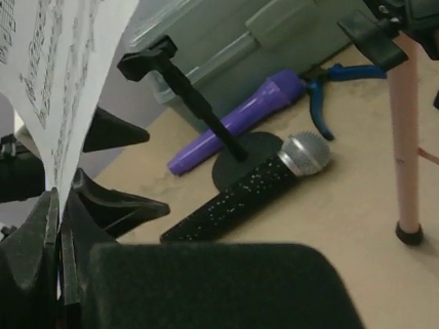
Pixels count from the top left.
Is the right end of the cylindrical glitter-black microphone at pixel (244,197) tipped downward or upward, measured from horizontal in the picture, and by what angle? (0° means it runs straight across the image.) 33° upward
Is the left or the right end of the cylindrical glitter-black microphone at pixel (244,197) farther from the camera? the left end
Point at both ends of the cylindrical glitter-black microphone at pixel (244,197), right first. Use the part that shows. (327,143) and (166,248)
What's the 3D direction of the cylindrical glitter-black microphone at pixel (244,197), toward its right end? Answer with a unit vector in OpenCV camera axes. [0.80, -0.58, -0.16]
